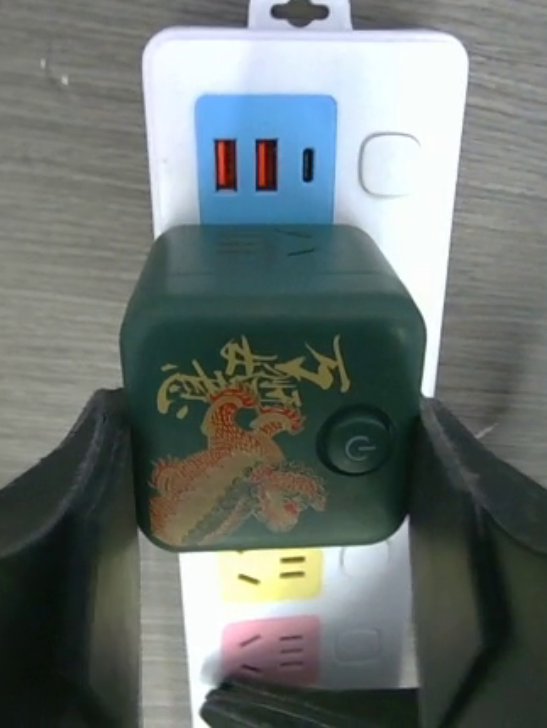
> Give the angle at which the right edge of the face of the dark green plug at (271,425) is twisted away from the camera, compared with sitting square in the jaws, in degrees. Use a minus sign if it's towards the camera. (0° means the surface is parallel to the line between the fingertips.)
4
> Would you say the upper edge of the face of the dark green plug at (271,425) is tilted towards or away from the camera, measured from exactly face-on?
Towards the camera.
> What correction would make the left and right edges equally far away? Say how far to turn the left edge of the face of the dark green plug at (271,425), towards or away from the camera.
Turn it away from the camera by 2 degrees.
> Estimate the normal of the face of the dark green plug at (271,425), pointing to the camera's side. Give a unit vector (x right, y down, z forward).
[0.04, 0.43, -0.90]
